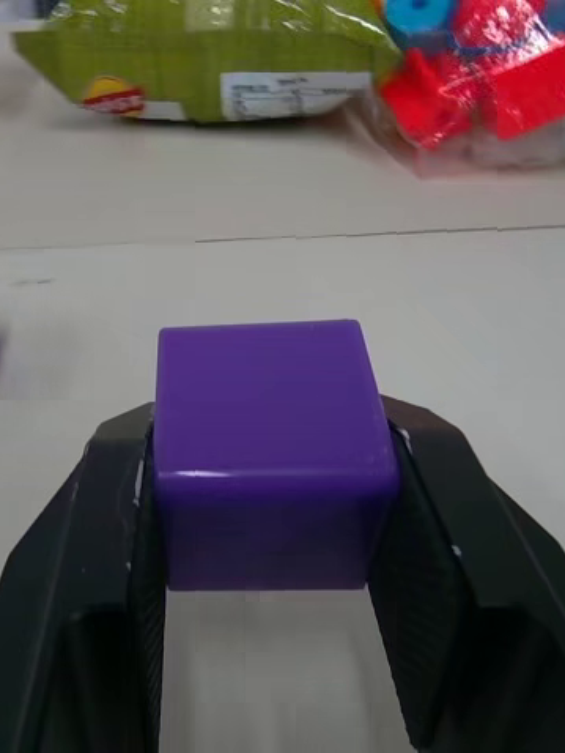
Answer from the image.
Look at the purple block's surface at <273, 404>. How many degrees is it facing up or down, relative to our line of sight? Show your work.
Normal (right, down, forward): (0.06, -0.72, -0.69)
Result: Up by 44°
